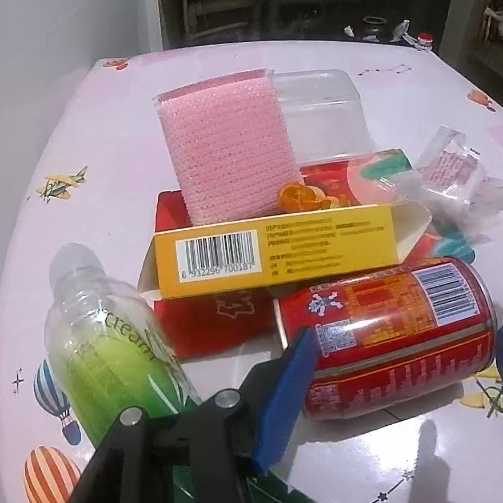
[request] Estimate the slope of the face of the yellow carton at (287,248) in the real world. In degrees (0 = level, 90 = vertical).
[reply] 27°
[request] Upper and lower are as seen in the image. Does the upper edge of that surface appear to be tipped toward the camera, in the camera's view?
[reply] No
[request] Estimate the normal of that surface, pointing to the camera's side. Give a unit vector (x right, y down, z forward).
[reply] (-0.11, -0.19, -0.98)
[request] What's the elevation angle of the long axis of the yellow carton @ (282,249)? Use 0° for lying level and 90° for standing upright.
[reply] 0°
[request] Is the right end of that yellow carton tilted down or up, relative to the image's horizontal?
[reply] Up
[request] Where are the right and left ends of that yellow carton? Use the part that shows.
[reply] (431,226) and (135,275)
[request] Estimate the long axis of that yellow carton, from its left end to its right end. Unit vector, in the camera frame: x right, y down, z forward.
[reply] (0.98, -0.16, -0.08)
